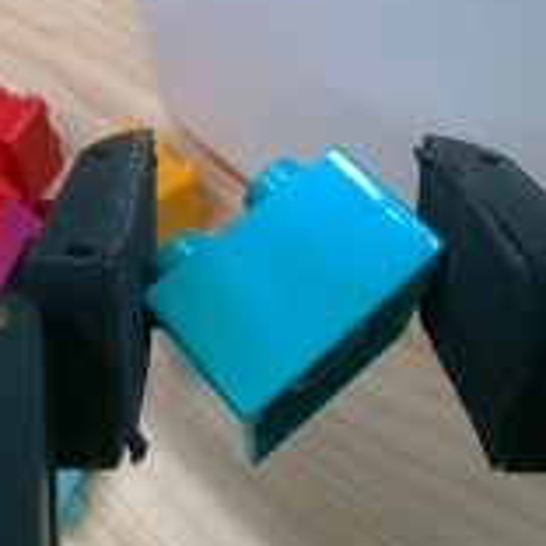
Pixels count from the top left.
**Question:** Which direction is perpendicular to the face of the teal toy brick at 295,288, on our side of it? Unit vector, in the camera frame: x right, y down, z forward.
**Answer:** (-0.05, -0.46, -0.89)

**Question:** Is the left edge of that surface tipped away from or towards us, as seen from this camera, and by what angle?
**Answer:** away from us by 1 degree

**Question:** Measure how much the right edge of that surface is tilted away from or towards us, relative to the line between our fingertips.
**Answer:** towards us by 6 degrees

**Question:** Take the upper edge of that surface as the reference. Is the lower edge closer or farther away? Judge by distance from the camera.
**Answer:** closer

